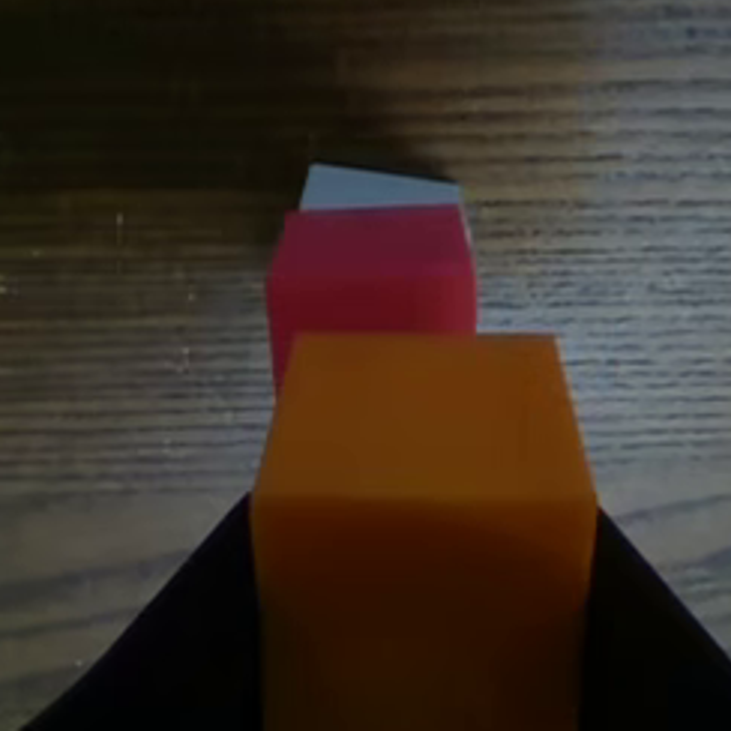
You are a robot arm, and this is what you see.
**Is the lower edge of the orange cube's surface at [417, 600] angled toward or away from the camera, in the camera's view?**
Away

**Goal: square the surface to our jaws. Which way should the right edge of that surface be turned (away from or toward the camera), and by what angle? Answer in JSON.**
{"turn": "toward", "degrees": 4}

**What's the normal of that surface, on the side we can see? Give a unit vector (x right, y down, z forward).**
(-0.03, 0.37, -0.93)

